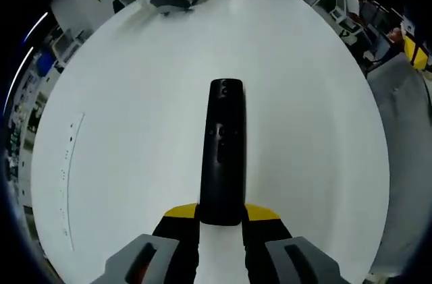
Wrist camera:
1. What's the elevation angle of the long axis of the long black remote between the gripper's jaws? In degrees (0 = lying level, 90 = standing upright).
1°
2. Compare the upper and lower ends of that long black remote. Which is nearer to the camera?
the lower end
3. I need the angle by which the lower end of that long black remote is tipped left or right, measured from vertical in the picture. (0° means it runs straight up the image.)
left by 3°
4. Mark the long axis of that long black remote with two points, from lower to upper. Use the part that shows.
219,225 and 228,78
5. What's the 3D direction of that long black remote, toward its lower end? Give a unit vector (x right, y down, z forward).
x=-0.07, y=0.96, z=-0.25
